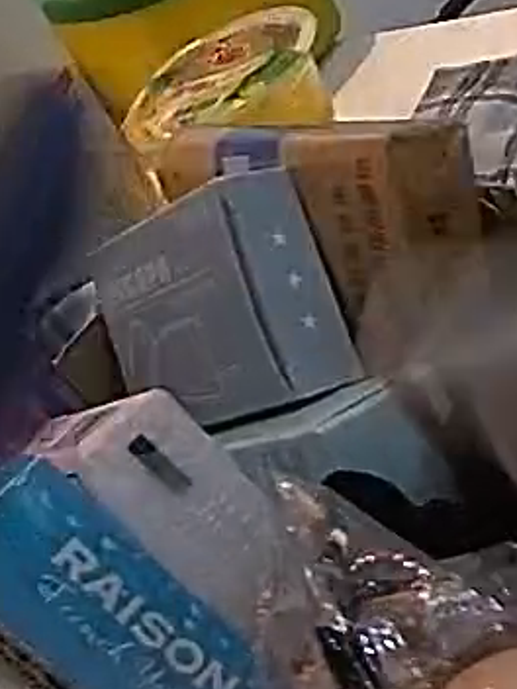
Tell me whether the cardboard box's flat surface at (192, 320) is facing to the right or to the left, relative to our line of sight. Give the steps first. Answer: Normal (right, down, forward): (-0.77, 0.09, -0.63)
Result: left
